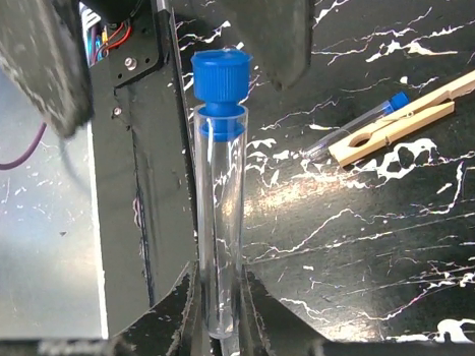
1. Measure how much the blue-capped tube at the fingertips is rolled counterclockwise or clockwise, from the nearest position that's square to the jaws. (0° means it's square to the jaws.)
1 degree clockwise
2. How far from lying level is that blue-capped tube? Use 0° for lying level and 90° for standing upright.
37 degrees
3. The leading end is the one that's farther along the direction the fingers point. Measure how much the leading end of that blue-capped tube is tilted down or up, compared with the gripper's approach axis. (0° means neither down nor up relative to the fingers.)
74 degrees up
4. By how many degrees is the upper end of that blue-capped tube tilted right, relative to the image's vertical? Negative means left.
0
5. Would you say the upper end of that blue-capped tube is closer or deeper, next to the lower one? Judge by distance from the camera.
Closer
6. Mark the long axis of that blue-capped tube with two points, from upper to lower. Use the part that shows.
(220, 50) and (219, 338)
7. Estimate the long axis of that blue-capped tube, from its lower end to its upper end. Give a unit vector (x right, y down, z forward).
x=0.03, y=-0.89, z=-0.46
